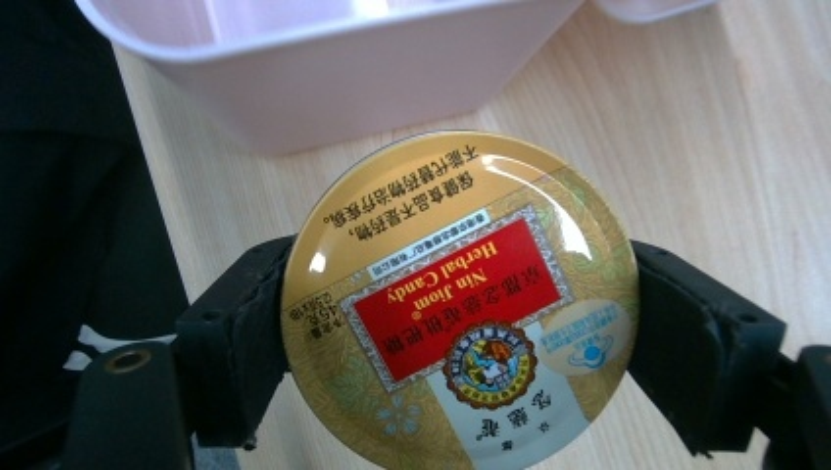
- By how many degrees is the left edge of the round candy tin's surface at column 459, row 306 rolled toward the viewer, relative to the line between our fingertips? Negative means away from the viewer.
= 2
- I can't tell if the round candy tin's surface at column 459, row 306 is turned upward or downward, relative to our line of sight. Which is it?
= Down
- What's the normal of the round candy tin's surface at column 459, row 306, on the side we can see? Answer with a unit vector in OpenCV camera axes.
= x=0.04, y=0.08, z=-1.00
